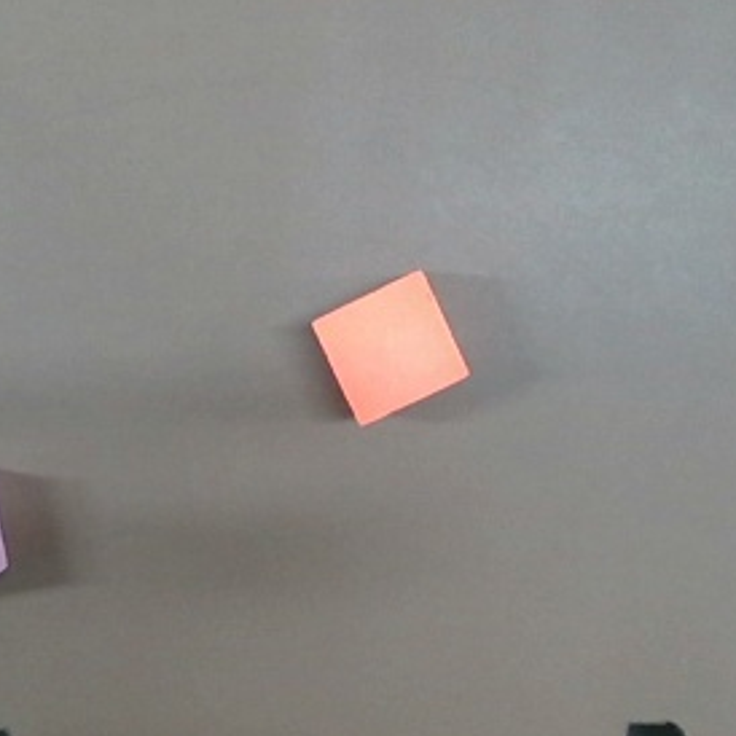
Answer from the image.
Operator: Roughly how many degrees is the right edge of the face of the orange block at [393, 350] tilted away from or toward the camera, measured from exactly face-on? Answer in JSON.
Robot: {"direction": "toward", "degrees": 5}
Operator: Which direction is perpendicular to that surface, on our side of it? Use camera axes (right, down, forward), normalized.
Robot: [-0.11, 0.03, -0.99]
